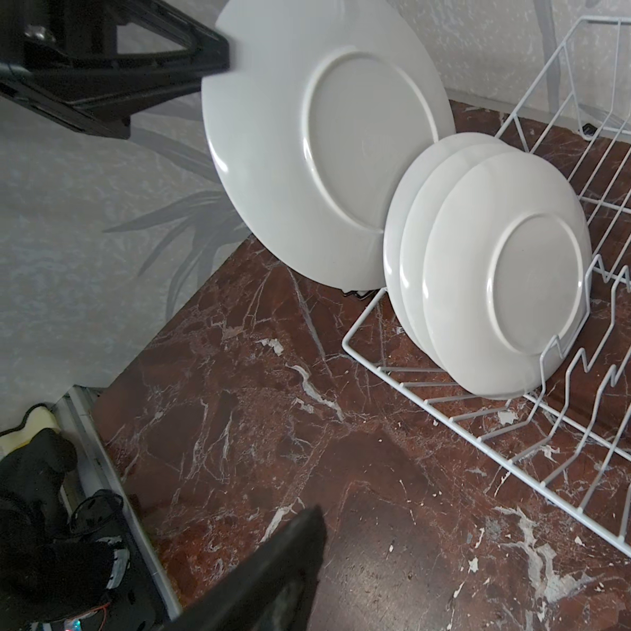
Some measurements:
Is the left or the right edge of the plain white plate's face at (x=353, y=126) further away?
right

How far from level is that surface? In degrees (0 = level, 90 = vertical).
75°

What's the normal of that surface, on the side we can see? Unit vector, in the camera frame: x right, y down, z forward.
x=0.34, y=0.27, z=-0.90

